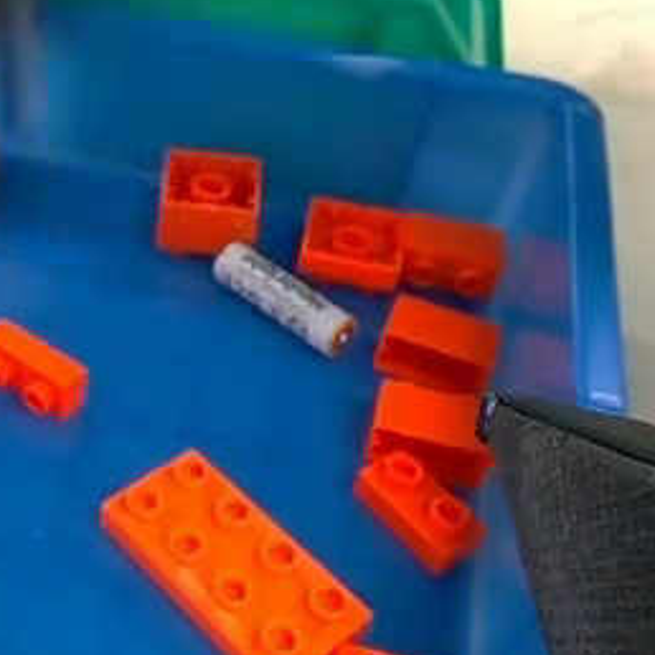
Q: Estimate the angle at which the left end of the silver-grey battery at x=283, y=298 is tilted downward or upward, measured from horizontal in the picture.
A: 35 degrees up
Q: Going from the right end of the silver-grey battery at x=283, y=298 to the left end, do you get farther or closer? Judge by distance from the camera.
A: farther
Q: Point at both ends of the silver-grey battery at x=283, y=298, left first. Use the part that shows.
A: x=220, y=253 and x=347, y=344
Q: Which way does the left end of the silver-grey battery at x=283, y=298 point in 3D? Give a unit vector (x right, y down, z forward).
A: x=-0.75, y=-0.55, z=0.36
